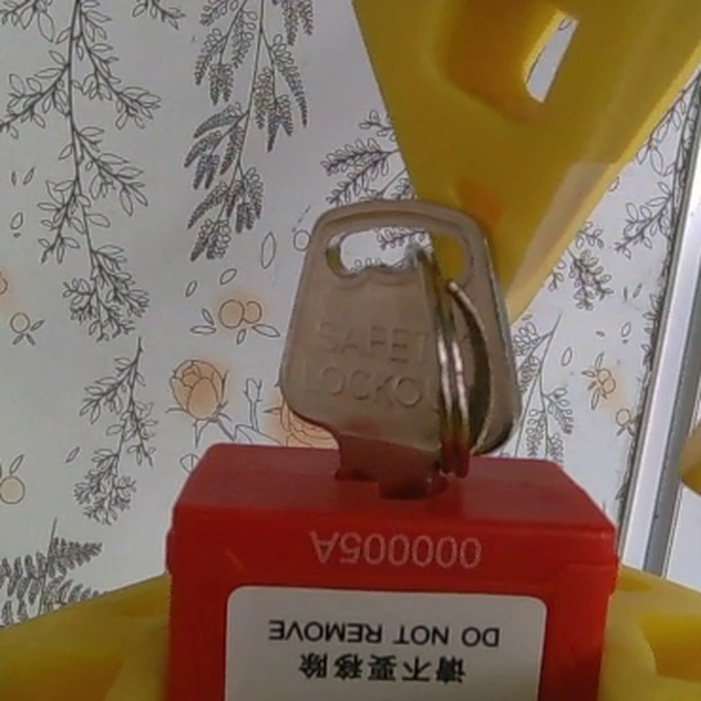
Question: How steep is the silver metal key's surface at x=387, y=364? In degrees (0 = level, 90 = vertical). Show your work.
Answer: Normal (right, down, forward): x=-0.45, y=0.04, z=-0.89
Up: x=0.15, y=0.11, z=-0.98
Result: 35°

